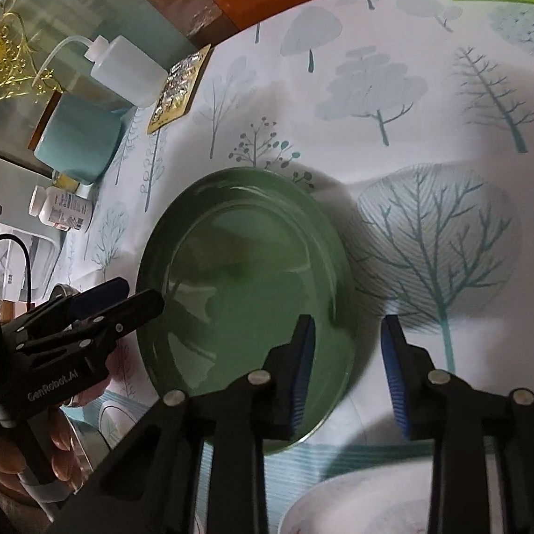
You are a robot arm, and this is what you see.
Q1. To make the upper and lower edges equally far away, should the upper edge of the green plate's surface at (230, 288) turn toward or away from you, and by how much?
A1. Turn it 3 deg toward me

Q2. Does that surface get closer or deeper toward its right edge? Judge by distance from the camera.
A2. Closer

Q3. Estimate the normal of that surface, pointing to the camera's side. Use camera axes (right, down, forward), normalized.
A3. [-0.54, -0.10, -0.84]

